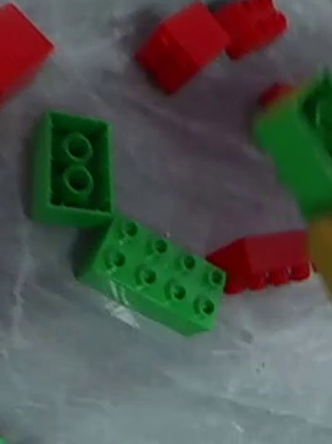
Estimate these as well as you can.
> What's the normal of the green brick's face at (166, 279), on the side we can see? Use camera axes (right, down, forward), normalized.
x=0.49, y=-0.30, z=-0.82
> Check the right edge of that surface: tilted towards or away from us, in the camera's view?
away
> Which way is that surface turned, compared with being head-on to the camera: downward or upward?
up
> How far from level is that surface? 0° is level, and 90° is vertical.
2°
